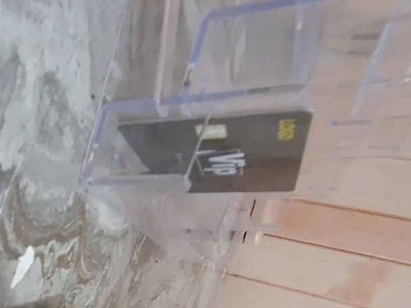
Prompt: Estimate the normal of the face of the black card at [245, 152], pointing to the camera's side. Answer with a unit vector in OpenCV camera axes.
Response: x=-0.04, y=0.95, z=-0.30

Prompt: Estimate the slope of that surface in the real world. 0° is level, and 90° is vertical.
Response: 78 degrees.

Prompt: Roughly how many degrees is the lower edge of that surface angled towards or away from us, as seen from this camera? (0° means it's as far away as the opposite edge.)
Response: 73 degrees away.

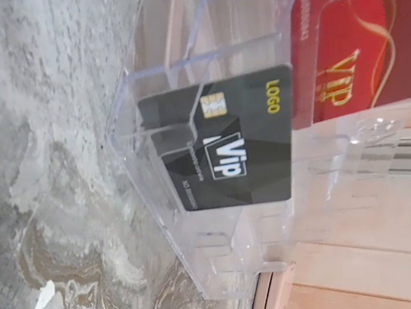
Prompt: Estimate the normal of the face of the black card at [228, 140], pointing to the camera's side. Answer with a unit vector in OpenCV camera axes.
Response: x=-0.03, y=0.83, z=-0.56

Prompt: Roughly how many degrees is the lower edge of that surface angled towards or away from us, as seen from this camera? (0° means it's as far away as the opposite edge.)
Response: 55 degrees away.

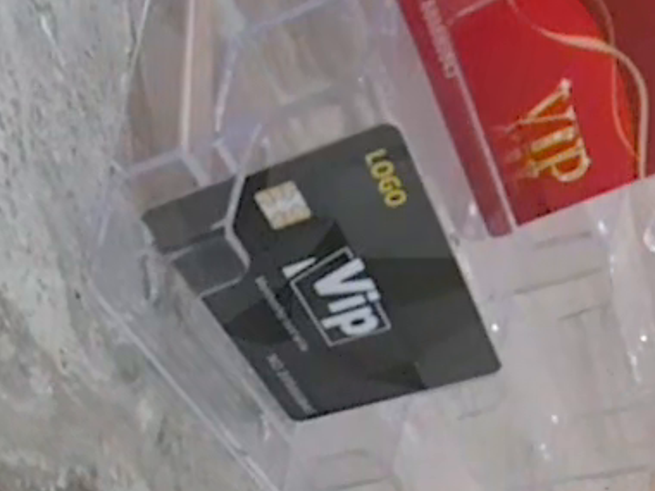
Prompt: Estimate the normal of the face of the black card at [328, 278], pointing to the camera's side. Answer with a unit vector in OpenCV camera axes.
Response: x=0.02, y=0.78, z=-0.62

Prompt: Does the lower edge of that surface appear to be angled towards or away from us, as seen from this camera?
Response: Away.

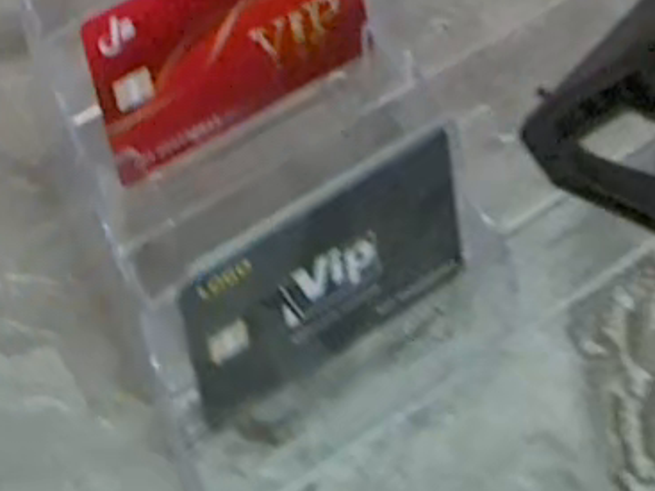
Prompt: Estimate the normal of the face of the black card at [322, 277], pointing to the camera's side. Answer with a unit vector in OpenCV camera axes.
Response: x=0.48, y=0.65, z=-0.58

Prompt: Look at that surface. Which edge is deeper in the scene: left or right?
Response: Right.

